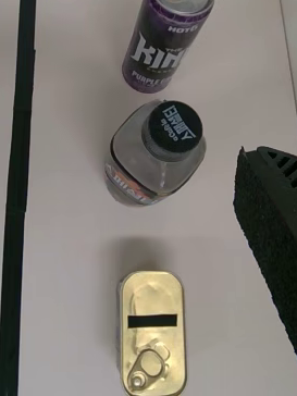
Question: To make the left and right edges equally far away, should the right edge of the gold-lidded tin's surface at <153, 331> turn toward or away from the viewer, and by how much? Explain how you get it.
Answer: Normal (right, down, forward): (0.16, -0.15, -0.97)
Result: turn it toward the viewer by 10 degrees

